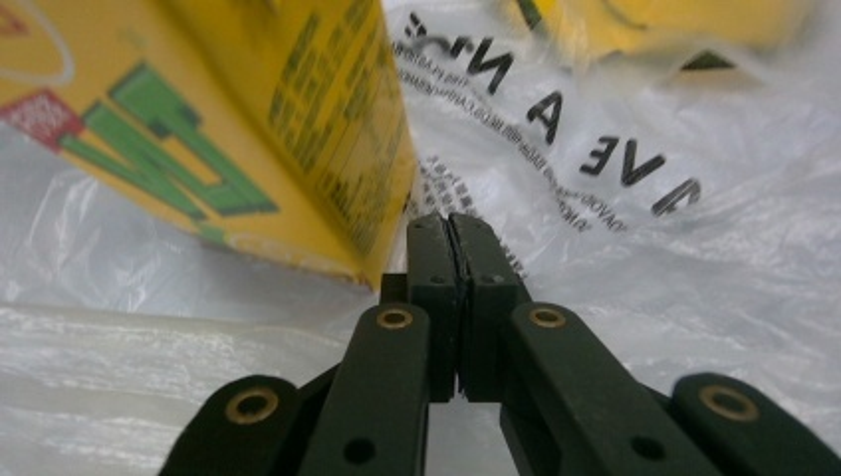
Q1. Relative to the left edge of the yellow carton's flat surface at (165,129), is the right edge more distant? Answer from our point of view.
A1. no

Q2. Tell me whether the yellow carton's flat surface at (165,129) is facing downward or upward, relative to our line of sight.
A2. downward

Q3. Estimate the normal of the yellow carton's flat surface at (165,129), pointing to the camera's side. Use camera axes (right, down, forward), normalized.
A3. x=-0.27, y=0.89, z=-0.38

